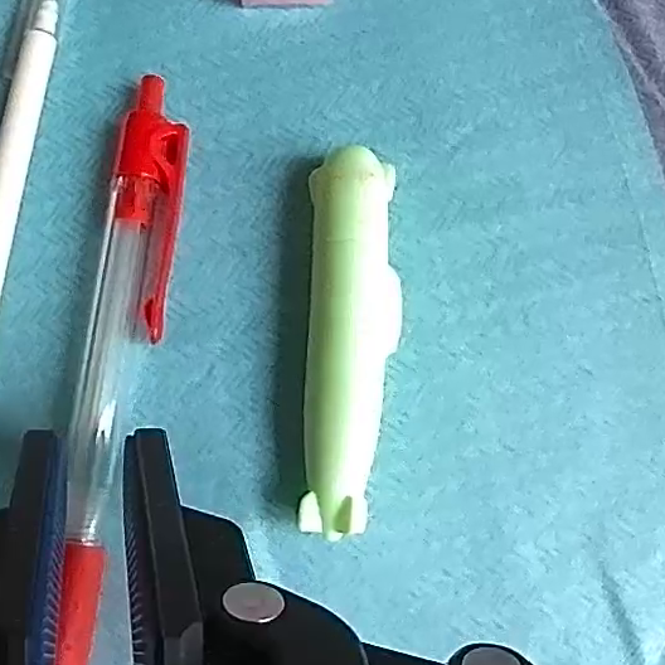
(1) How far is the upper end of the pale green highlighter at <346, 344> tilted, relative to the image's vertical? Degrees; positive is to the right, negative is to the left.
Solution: 4
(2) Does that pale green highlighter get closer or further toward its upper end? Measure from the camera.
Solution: further
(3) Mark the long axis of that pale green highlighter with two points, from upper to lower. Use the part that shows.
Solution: <353, 146> and <328, 540>
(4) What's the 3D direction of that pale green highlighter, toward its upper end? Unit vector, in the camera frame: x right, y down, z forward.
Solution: x=0.06, y=-0.98, z=0.18
